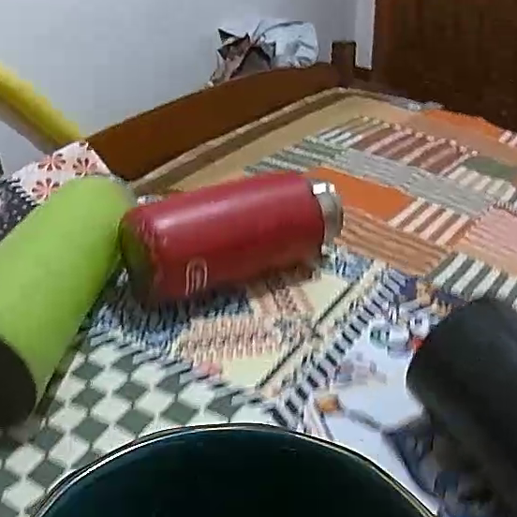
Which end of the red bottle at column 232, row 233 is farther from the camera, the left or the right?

right

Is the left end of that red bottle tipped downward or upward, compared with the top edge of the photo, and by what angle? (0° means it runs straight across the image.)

down by 16°

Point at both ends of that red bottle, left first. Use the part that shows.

column 124, row 267 and column 341, row 206

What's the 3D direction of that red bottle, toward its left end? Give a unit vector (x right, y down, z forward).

(-0.85, 0.27, -0.45)

